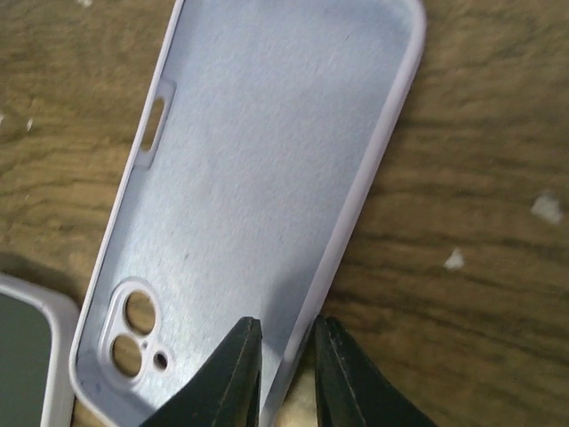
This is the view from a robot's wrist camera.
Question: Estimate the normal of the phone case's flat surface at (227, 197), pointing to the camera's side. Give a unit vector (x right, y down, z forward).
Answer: x=-0.39, y=-0.01, z=-0.92

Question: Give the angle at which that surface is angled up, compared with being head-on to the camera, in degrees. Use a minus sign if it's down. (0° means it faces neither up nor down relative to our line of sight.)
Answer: 4

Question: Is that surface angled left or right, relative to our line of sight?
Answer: left

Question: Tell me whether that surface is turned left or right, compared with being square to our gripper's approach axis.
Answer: left

